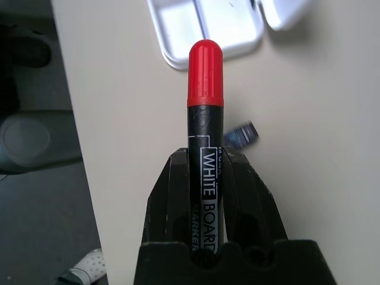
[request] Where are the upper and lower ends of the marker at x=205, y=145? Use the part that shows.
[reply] x=203, y=40 and x=206, y=252
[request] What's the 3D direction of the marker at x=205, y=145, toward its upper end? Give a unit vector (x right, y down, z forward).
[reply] [-0.01, -1.00, 0.06]
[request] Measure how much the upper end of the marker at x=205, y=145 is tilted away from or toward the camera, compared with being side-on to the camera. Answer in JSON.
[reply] {"direction": "away", "degrees": 3}
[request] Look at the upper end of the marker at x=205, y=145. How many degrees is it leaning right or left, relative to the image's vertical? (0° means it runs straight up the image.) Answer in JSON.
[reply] {"direction": "left", "degrees": 1}
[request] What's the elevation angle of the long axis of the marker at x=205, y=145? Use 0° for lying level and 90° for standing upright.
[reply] 2 degrees
